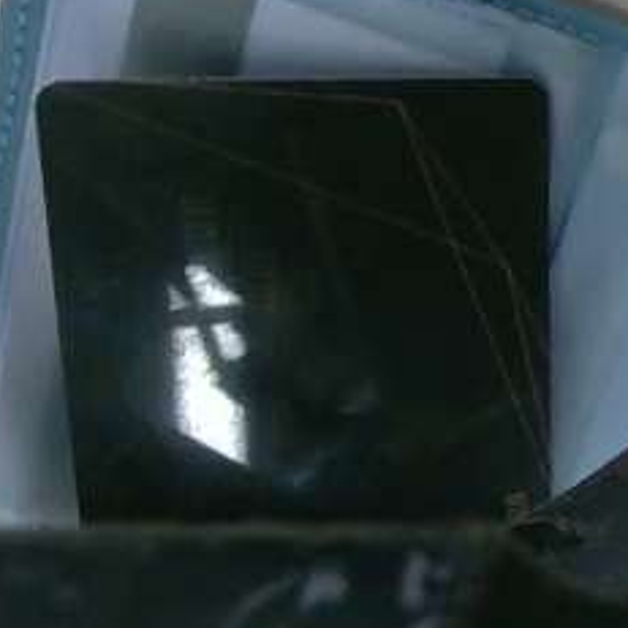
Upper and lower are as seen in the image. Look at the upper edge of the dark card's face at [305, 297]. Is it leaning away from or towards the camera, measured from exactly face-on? towards the camera
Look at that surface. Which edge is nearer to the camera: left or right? the right edge
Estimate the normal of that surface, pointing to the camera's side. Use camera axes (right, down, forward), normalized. x=-0.28, y=0.30, z=-0.91
